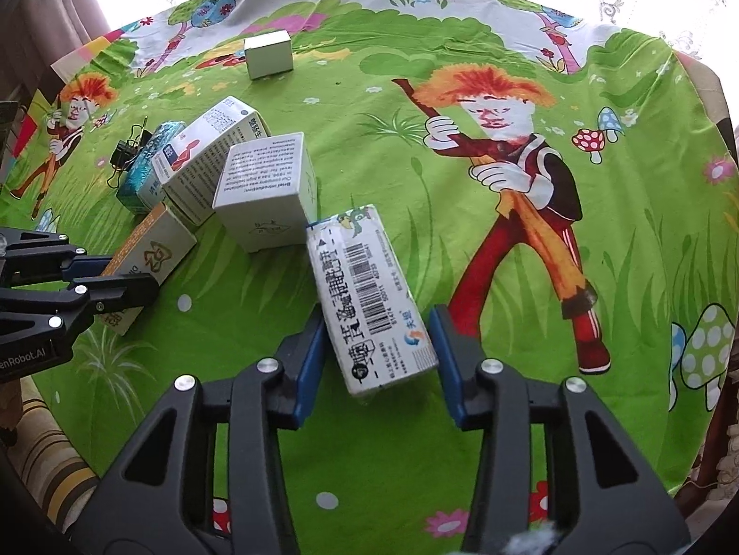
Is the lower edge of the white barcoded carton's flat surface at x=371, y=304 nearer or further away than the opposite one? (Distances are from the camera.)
Nearer.
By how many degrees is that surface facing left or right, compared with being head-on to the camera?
Left by 6°.
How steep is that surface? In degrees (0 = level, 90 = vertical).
4°.
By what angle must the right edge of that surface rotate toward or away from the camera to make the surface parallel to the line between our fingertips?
Turn it away from the camera by 4°.
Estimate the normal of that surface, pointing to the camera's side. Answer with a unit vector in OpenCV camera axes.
[-0.11, -0.33, -0.94]
